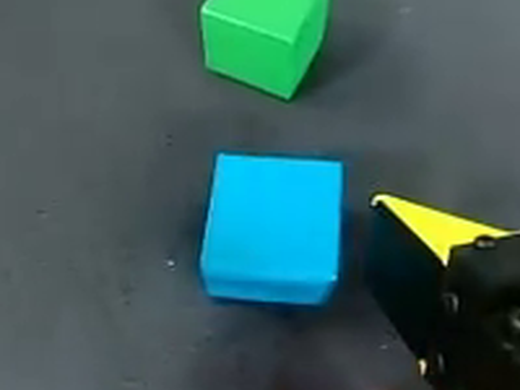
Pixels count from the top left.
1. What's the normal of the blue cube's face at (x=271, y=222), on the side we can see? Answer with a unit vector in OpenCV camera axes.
x=0.00, y=-0.37, z=-0.93
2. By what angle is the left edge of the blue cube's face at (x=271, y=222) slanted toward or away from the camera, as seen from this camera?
toward the camera by 1 deg
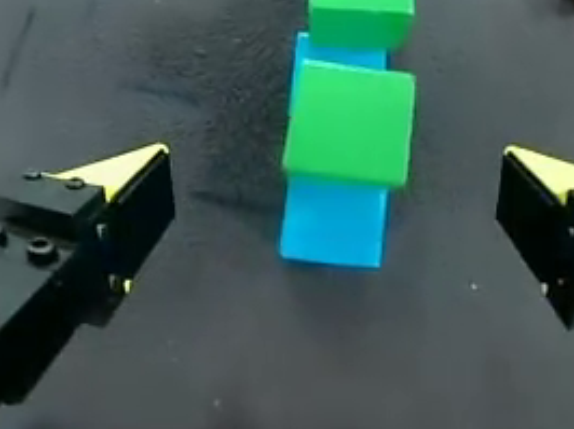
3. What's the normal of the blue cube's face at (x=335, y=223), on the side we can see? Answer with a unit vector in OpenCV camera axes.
x=-0.09, y=0.05, z=-1.00
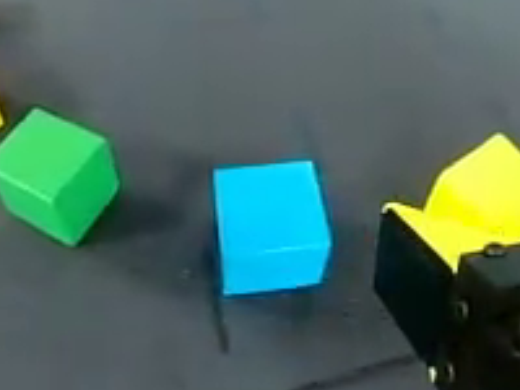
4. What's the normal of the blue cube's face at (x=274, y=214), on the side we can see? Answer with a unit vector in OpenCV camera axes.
x=-0.01, y=-0.51, z=-0.86
